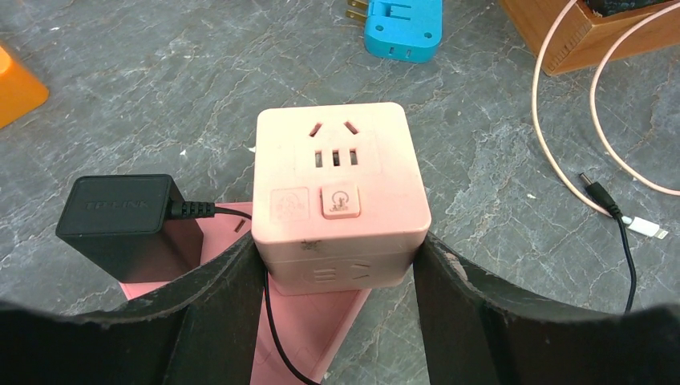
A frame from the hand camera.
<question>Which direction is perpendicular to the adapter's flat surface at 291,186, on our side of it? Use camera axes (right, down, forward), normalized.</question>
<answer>x=0.01, y=-0.53, z=-0.85</answer>
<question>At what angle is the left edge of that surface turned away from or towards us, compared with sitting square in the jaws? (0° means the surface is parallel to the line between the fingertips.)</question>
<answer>1 degree towards us</answer>
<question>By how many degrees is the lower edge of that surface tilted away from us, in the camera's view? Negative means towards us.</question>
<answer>-34</answer>
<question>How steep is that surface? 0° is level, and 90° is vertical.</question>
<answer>11 degrees</answer>
